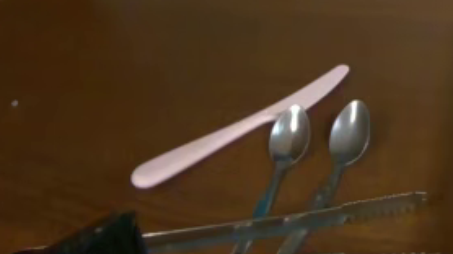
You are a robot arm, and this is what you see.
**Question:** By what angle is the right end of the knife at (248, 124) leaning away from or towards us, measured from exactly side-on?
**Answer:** 15 degrees away

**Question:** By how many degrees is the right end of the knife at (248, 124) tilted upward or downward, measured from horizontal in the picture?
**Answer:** 26 degrees up

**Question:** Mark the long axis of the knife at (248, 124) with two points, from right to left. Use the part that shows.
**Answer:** (351, 73) and (132, 182)

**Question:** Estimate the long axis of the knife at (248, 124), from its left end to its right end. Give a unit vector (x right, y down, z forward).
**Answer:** [0.88, -0.43, 0.21]

